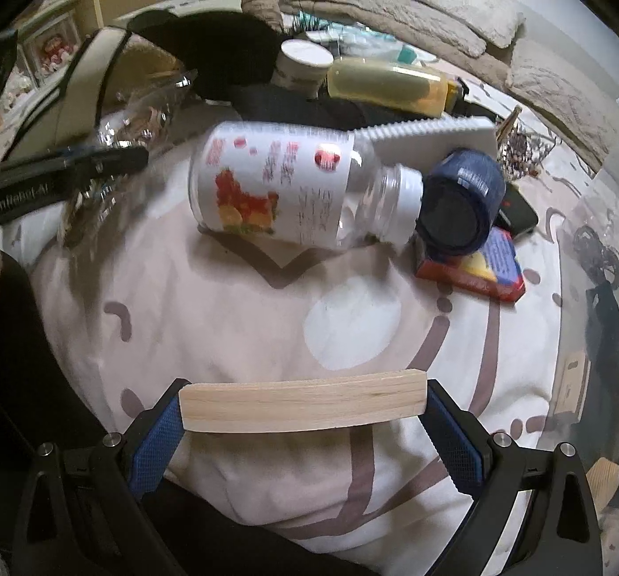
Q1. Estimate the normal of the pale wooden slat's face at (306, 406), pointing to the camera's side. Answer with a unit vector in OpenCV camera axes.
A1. x=0.04, y=-0.24, z=-0.97

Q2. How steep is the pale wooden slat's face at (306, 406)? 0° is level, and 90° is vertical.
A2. 11°.

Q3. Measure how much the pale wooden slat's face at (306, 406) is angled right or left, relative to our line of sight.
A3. 2° right.

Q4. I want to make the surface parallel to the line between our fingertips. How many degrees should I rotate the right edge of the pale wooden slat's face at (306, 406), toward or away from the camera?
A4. Turn it 2° toward the camera.

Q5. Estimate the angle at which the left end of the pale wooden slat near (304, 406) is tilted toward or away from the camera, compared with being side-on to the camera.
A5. 0°.

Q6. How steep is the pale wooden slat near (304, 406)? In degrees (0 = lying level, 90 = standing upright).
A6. 3°.

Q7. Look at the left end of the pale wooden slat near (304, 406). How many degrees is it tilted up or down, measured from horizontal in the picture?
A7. 5° down.

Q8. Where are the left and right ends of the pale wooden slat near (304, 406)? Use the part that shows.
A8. (180, 411) and (428, 387)

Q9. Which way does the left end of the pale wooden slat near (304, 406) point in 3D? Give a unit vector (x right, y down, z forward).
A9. x=-0.99, y=0.09, z=-0.06

